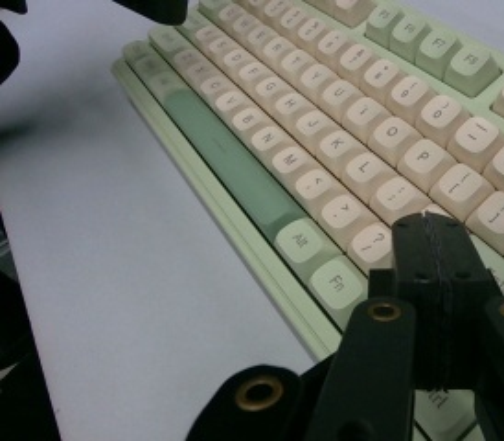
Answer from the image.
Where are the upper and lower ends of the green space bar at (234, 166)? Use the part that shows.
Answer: (173, 93) and (289, 229)
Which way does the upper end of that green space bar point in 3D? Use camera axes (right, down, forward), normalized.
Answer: [-0.44, -0.59, 0.68]
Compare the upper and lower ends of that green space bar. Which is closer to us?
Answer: Lower.
